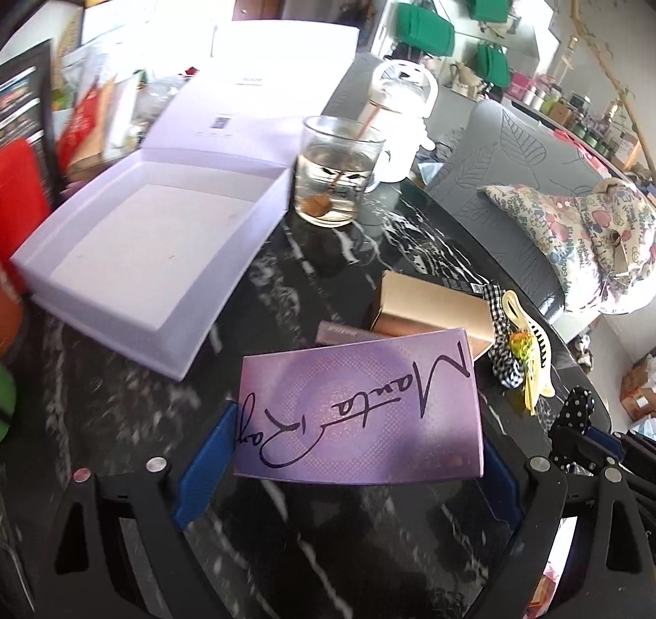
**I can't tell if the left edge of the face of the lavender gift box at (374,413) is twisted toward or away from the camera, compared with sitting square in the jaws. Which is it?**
Away from the camera

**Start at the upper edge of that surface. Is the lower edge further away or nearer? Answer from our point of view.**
Nearer

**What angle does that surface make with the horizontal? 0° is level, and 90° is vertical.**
30°

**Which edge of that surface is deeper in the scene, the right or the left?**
The left edge

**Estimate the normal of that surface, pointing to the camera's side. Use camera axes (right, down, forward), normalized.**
x=-0.33, y=-0.49, z=-0.81

